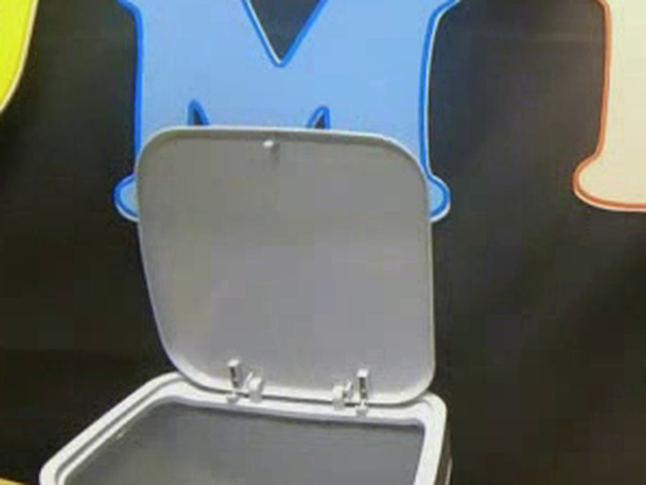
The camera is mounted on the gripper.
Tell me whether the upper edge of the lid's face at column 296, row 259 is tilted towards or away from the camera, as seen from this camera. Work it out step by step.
Normal (right, down, forward): [-0.22, 0.29, -0.93]
Result: towards the camera

